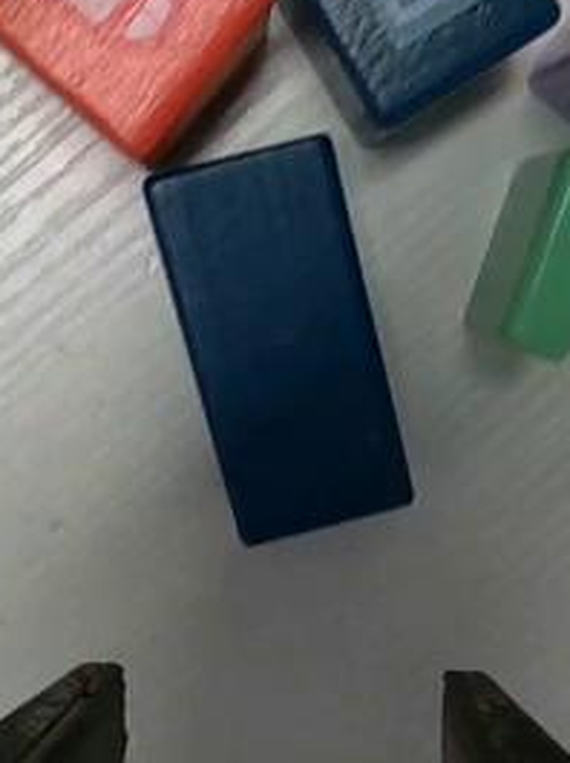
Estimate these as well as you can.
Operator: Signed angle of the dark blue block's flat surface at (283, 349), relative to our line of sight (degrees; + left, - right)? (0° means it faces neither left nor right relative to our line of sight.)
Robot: -3
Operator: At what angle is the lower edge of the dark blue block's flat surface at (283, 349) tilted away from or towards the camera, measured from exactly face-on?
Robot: 6° away
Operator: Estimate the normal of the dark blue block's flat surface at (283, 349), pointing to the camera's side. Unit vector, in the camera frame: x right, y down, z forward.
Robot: (0.05, 0.13, -0.99)
